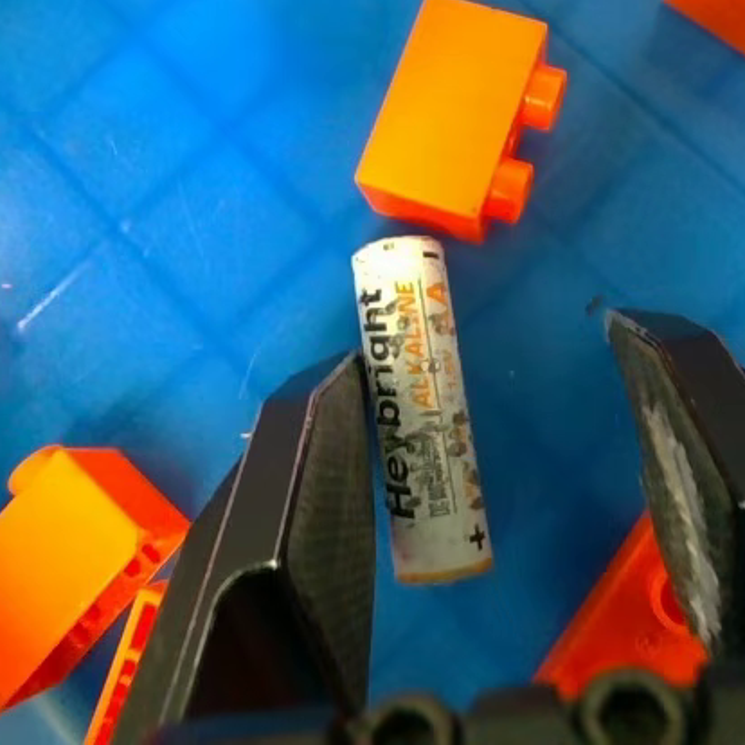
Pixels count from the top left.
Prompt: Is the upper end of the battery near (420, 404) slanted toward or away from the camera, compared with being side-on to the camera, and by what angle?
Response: 9 degrees away from the camera

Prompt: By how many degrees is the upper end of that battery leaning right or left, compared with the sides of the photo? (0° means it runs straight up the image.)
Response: 10 degrees left

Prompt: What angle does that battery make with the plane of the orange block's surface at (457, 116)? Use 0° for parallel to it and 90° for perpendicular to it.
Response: 3 degrees

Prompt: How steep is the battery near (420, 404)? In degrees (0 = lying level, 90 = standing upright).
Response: 5 degrees

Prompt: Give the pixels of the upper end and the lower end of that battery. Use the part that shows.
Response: (391, 238) and (450, 580)

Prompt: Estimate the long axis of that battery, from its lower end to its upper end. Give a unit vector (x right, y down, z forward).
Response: [-0.15, -0.97, 0.20]

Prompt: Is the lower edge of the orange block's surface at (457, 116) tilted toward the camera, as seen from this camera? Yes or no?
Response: yes

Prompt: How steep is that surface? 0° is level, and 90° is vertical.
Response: 5 degrees

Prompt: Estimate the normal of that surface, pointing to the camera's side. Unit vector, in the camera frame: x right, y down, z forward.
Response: [-0.21, -0.12, -0.97]

